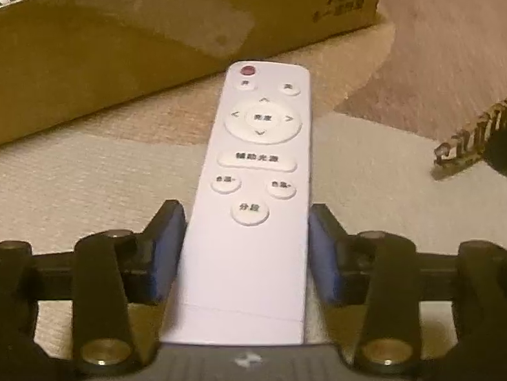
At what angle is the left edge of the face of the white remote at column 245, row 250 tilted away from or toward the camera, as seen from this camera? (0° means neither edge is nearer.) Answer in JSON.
{"direction": "away", "degrees": 1}
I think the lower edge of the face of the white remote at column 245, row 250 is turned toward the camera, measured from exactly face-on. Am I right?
yes
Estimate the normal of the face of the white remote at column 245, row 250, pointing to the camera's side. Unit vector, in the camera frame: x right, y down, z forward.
(0.00, -0.68, -0.74)
